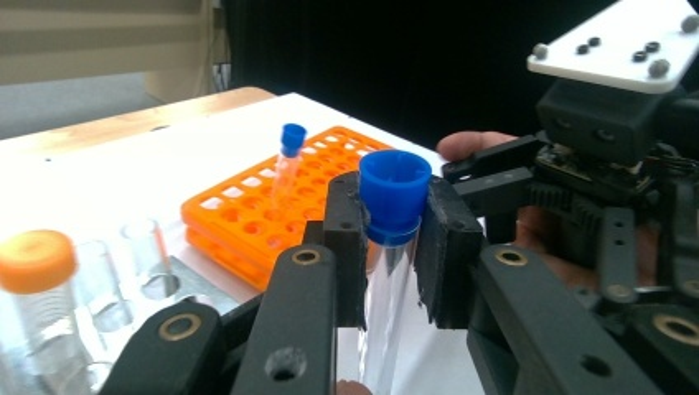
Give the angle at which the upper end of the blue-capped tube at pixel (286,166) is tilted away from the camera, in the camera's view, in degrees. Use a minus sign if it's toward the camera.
-38
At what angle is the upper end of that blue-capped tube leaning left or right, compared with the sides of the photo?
13° right
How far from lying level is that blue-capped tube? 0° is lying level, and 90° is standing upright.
81°
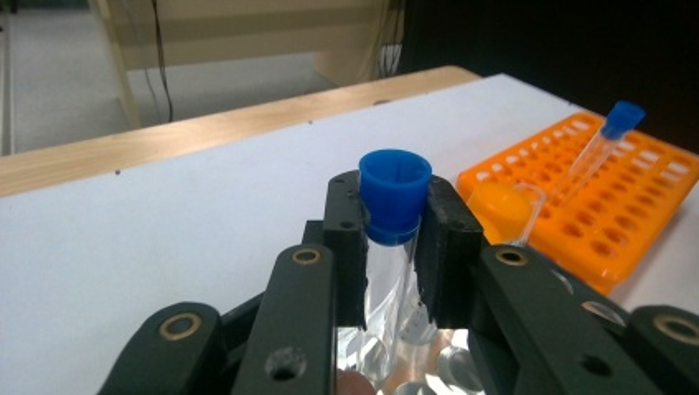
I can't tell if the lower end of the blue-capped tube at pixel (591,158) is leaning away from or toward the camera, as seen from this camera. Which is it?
away from the camera
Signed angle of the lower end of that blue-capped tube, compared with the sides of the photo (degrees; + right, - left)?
-39
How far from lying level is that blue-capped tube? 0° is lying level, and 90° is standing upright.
82°
